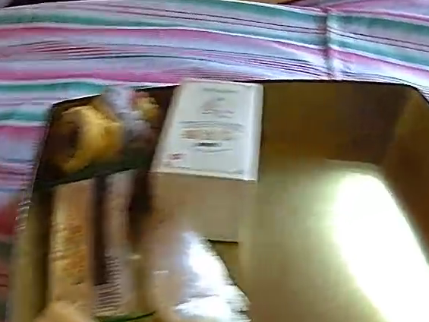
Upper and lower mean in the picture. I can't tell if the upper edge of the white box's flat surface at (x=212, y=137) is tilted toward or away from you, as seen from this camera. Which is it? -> away from me
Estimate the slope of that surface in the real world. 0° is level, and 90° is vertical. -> 1°
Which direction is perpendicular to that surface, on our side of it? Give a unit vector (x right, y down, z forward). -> x=0.04, y=-0.75, z=-0.66
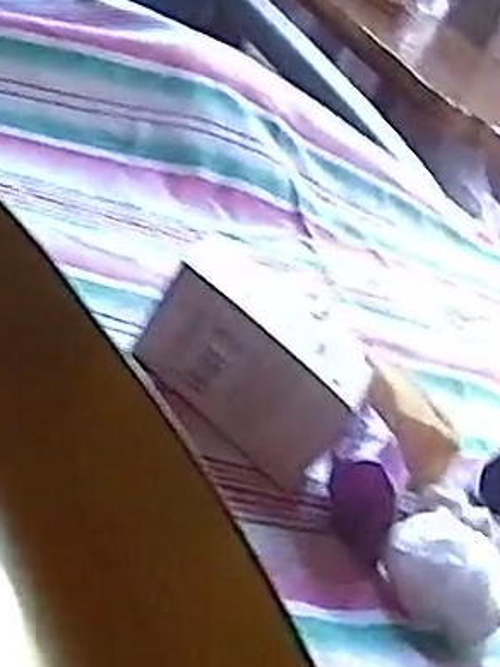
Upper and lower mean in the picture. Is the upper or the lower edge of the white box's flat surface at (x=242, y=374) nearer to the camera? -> the upper edge
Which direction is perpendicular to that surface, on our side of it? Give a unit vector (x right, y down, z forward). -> x=-0.23, y=0.28, z=-0.93
